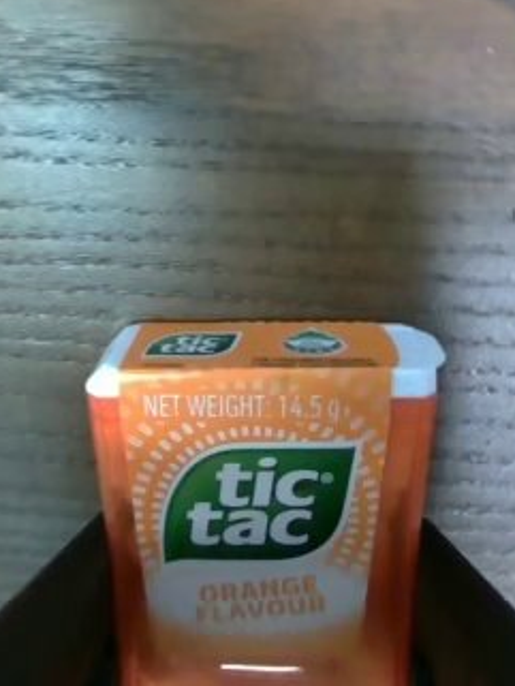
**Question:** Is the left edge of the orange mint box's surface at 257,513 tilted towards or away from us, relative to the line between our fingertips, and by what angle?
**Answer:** 4 deg towards

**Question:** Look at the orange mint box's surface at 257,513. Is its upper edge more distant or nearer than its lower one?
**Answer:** nearer

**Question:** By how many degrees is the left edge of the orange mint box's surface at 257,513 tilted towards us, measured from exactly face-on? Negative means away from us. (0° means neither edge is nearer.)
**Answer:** 0

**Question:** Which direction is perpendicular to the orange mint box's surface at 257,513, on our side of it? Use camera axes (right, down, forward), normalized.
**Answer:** x=0.00, y=0.27, z=-0.96

